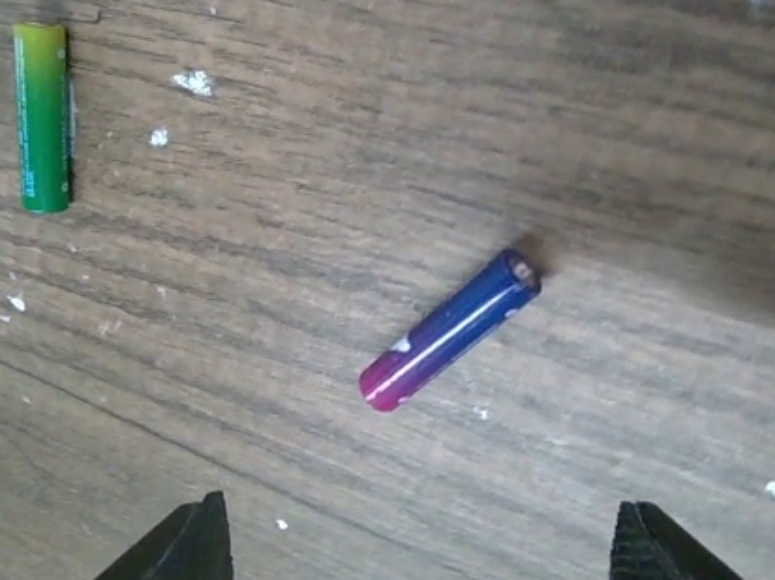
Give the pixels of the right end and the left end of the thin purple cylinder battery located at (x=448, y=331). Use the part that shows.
(x=529, y=263) and (x=366, y=400)
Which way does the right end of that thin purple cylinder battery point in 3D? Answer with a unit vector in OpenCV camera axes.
(0.63, -0.59, -0.50)
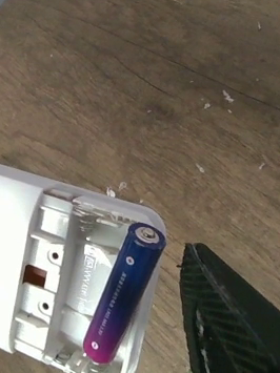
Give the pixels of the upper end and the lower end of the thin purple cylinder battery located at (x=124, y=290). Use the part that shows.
(x=152, y=226) and (x=93, y=361)
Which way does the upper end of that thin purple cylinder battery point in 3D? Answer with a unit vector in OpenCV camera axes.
(0.38, -0.88, -0.29)
